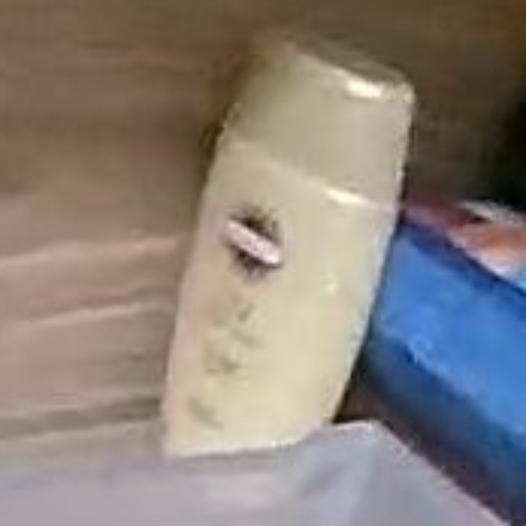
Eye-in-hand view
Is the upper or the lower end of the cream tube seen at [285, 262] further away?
lower
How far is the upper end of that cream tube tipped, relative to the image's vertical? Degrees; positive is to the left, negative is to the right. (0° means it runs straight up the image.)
-14
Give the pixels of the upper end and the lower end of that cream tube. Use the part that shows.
[332, 52] and [231, 472]
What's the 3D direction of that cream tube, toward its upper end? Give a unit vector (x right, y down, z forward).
[0.24, -0.92, -0.31]
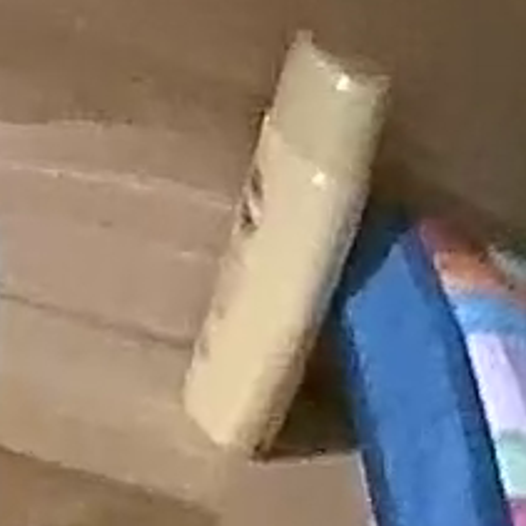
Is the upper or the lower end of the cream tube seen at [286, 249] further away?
lower
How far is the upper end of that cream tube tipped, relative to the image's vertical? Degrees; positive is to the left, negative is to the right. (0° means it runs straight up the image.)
-19
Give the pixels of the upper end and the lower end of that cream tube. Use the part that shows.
[345, 53] and [215, 441]
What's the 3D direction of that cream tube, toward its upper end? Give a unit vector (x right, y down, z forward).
[0.33, -0.84, -0.42]
